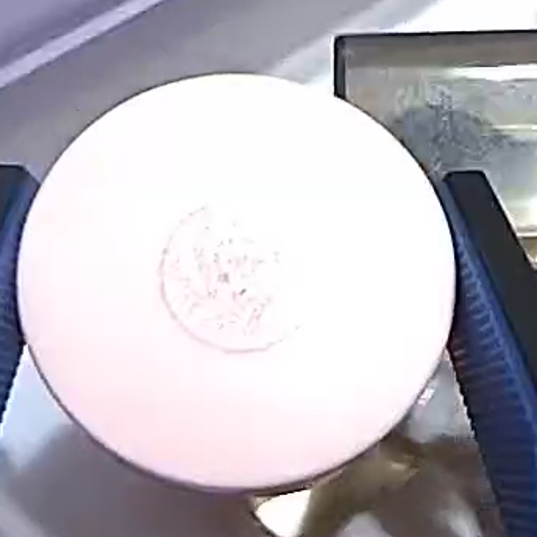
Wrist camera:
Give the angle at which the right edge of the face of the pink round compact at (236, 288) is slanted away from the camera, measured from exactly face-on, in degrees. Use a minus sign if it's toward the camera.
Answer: 1
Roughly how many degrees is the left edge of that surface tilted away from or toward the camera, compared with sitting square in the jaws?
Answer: away by 1°
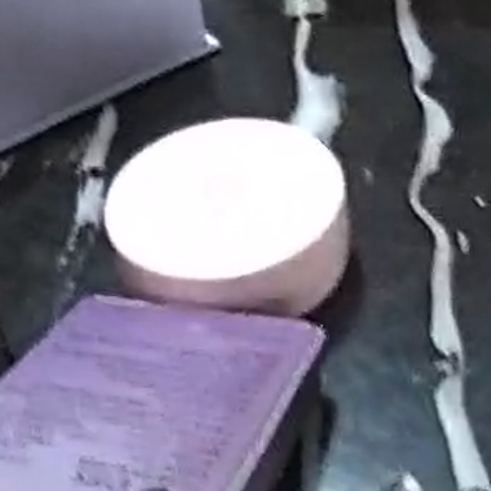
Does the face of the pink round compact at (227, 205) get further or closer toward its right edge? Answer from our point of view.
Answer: closer
